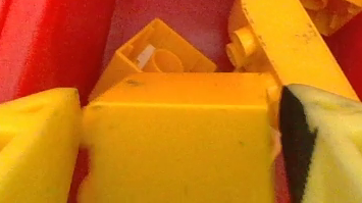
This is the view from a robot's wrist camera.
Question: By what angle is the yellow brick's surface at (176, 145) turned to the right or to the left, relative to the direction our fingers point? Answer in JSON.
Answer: {"direction": "left", "degrees": 6}

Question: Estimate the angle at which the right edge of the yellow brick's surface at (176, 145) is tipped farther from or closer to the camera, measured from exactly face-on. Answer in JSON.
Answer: {"direction": "closer", "degrees": 6}

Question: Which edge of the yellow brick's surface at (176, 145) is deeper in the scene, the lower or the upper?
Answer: Lower

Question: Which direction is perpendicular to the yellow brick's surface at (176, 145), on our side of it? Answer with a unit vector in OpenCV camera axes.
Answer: [-0.09, 0.22, -0.97]

